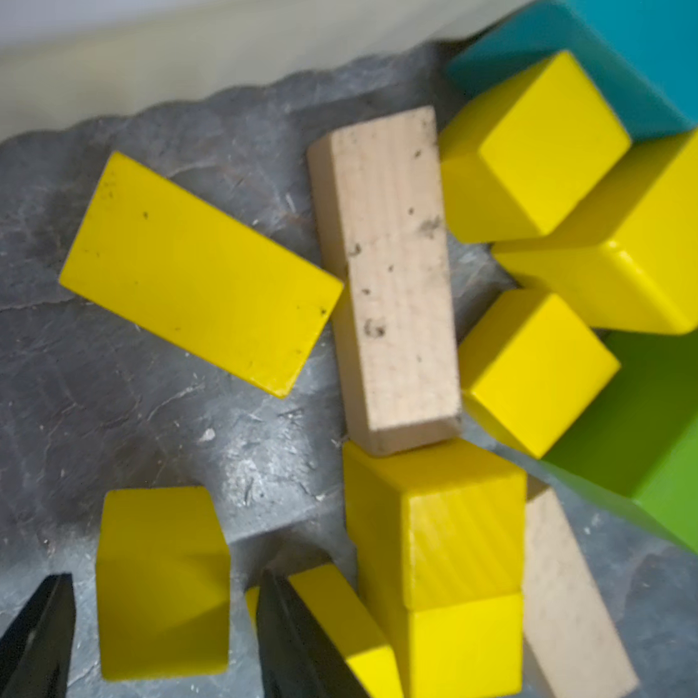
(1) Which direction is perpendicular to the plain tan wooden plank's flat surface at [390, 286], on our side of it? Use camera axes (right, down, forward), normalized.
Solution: (0.43, 0.16, -0.89)
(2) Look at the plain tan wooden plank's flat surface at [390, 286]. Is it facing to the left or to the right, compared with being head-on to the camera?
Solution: Right
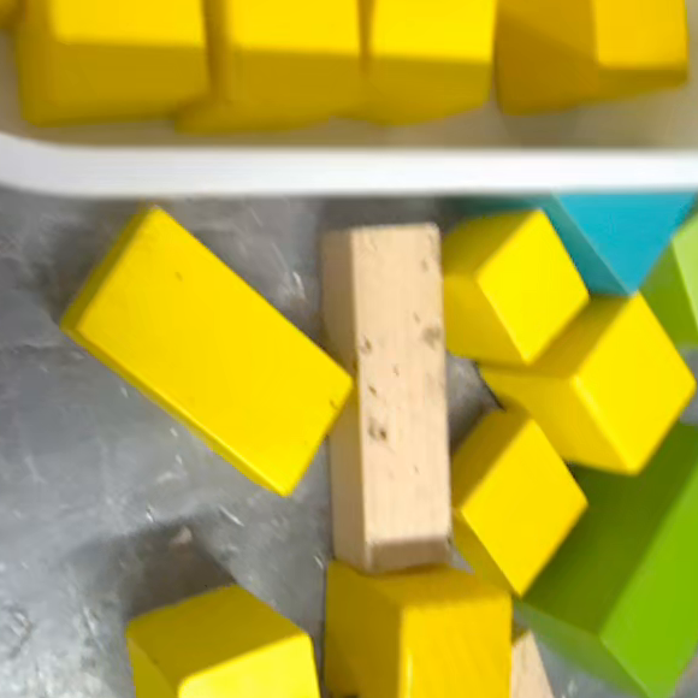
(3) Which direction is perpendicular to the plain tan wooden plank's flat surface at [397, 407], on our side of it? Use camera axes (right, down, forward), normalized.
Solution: (0.57, 0.06, -0.82)
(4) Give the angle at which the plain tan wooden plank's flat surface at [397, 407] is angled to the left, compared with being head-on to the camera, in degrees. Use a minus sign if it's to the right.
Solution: -38
